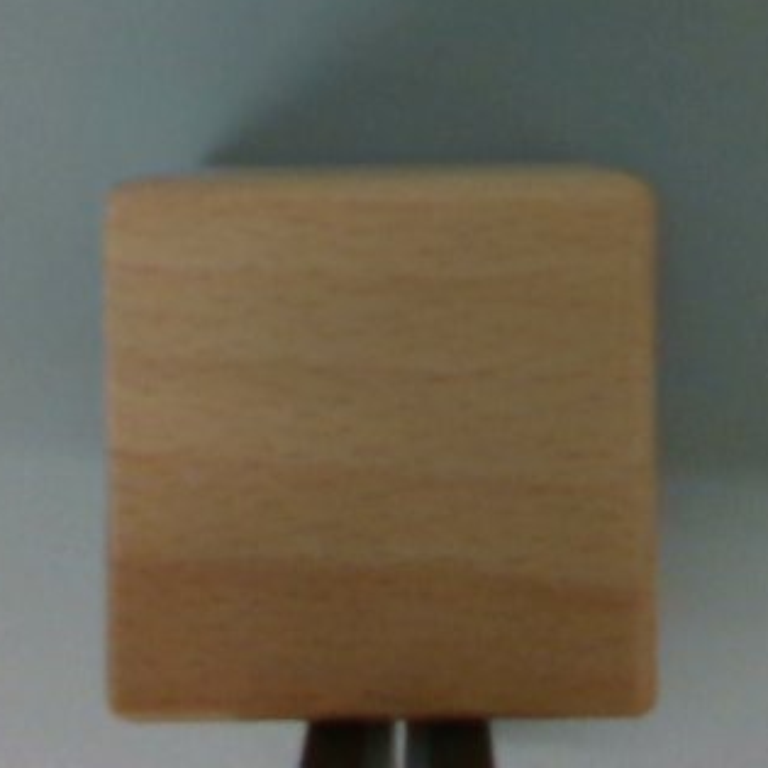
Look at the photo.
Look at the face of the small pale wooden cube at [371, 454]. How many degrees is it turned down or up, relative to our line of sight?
down by 11°
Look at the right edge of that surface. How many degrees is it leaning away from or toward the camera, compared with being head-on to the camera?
toward the camera by 4°
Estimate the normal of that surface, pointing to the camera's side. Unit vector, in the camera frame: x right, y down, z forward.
(-0.06, 0.15, -0.99)
